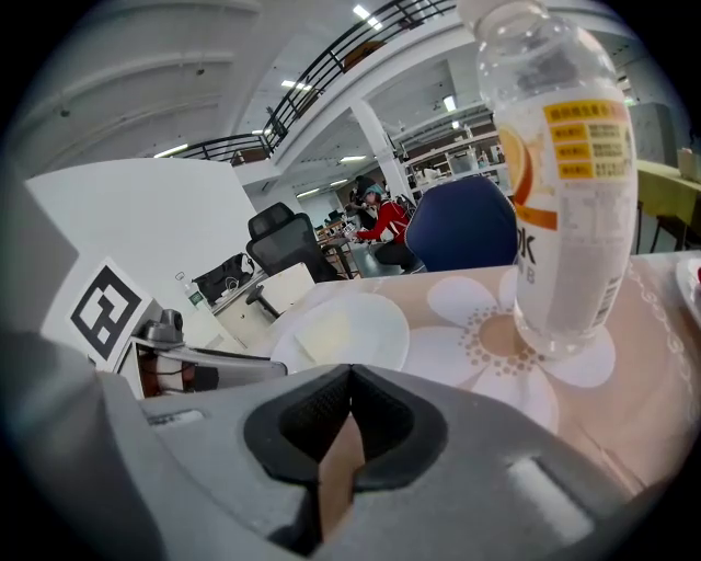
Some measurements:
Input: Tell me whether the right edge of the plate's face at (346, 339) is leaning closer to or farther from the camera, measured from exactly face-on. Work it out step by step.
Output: Normal (right, down, forward): x=-0.43, y=-0.80, z=-0.41
Result: Closer.
